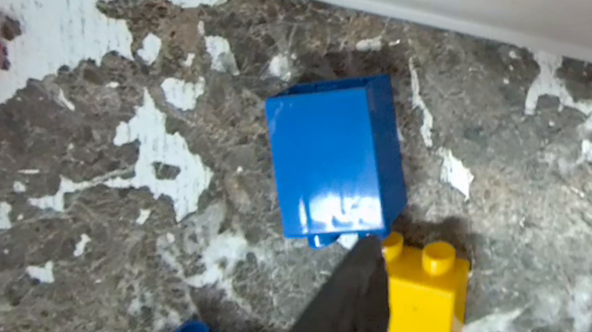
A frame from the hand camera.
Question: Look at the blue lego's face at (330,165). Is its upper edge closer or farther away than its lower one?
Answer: closer

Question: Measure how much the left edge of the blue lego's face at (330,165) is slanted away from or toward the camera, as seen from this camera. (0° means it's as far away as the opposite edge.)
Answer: 30 degrees away from the camera

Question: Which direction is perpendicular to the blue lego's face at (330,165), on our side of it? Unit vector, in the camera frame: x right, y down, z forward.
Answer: (-0.52, 0.34, -0.79)

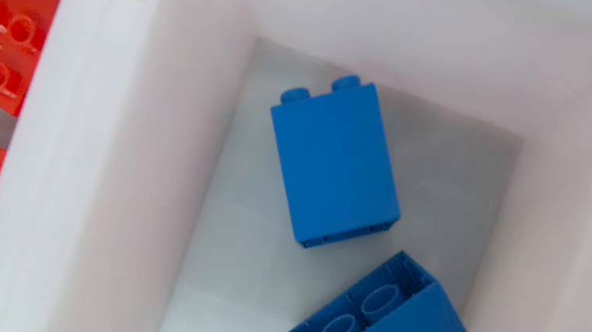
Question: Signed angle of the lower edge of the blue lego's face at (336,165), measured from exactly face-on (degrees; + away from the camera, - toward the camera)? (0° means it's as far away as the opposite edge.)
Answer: -12

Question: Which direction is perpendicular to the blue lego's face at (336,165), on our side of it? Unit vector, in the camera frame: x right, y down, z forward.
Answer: (-0.07, -0.20, -0.98)

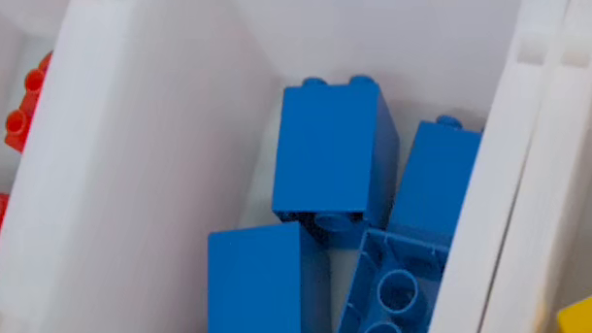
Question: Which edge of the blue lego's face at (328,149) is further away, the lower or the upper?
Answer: the upper edge

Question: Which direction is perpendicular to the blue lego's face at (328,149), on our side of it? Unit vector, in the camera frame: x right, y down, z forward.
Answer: (-0.36, -0.44, -0.82)

